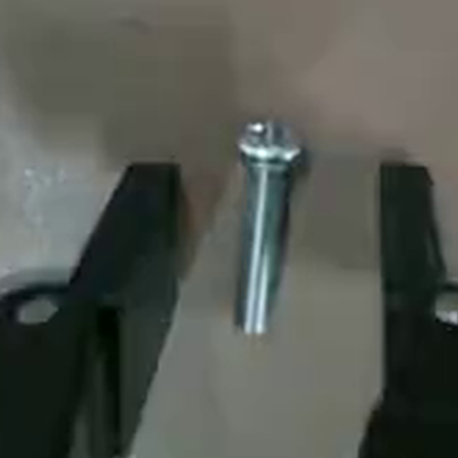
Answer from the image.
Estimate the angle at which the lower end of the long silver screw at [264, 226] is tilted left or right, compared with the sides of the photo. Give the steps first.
Ends: lower [254, 334]; upper [273, 123]
Result: Left by 5 deg

